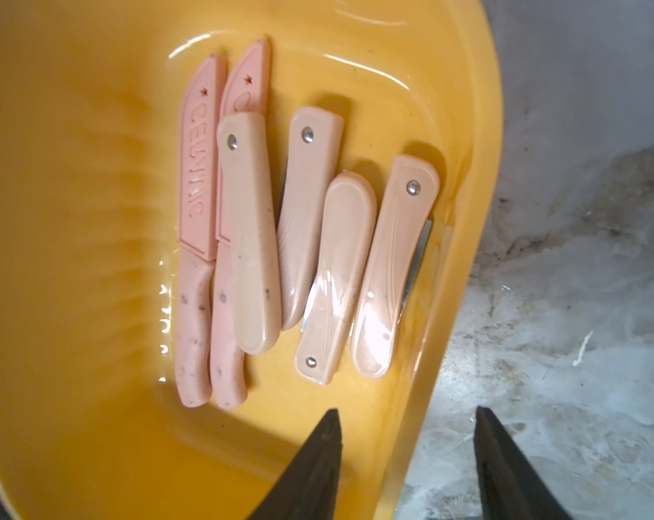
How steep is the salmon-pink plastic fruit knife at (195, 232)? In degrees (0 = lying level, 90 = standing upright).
3°
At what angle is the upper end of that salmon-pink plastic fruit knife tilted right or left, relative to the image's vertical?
2° right
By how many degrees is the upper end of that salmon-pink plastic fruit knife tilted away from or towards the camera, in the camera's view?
16° towards
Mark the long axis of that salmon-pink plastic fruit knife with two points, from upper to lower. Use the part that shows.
(201, 48) and (190, 407)
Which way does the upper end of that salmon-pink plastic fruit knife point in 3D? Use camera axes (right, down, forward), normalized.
(0.13, -0.95, -0.27)
